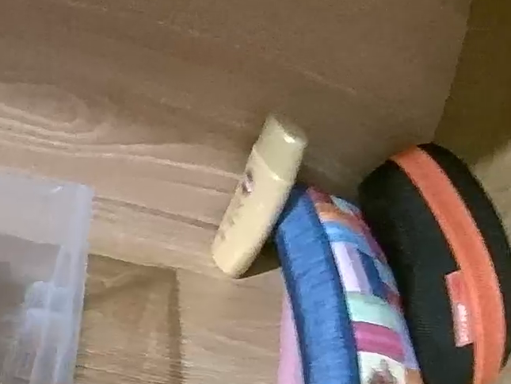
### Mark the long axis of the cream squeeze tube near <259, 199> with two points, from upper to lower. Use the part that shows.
<290, 122> and <222, 273>

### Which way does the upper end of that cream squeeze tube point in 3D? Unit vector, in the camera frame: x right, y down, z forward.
x=0.41, y=-0.80, z=-0.44

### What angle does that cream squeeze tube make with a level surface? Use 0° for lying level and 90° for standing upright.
89°.

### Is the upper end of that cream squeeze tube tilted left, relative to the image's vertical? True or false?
False.

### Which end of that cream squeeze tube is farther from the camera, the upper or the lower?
The lower end.

